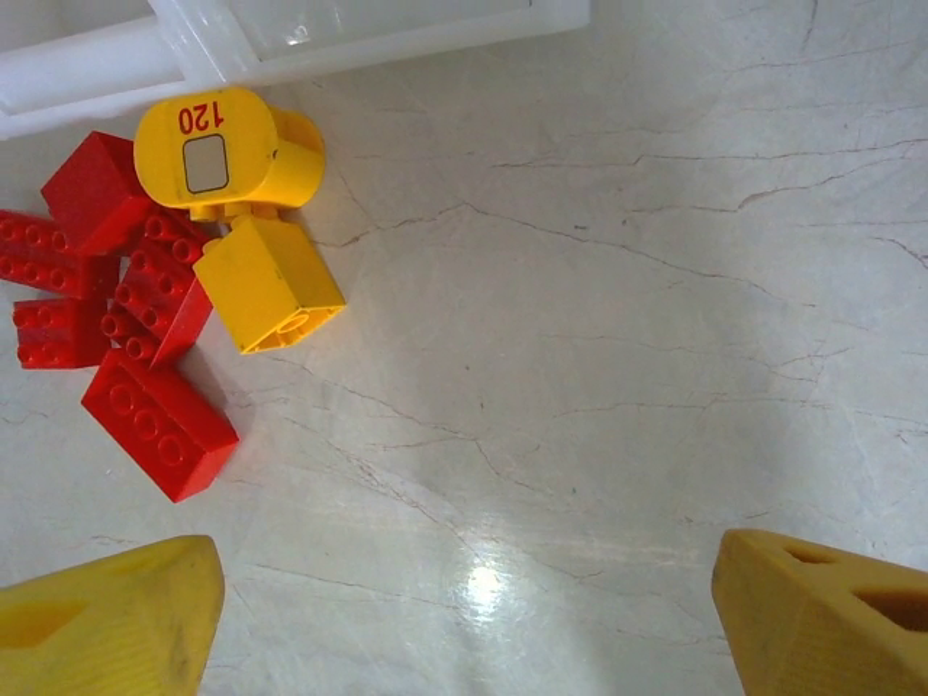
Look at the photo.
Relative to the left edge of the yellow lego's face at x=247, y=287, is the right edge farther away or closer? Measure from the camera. Closer.
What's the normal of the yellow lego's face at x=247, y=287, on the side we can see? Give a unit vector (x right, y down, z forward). [-0.31, 0.08, -0.95]
